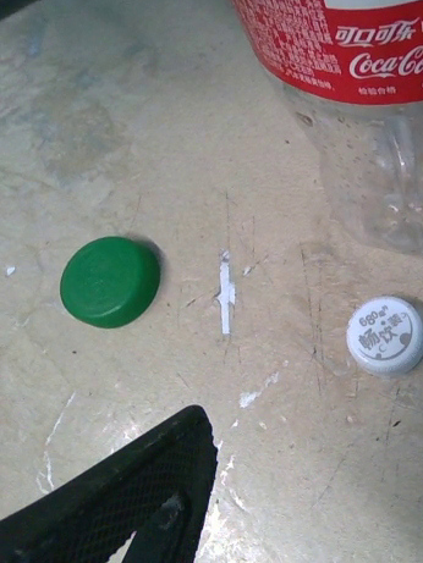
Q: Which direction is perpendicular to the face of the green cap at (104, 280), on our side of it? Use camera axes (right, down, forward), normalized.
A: (-0.35, -0.32, -0.88)
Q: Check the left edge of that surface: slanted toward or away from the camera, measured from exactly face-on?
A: Away
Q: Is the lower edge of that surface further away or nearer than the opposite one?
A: Nearer
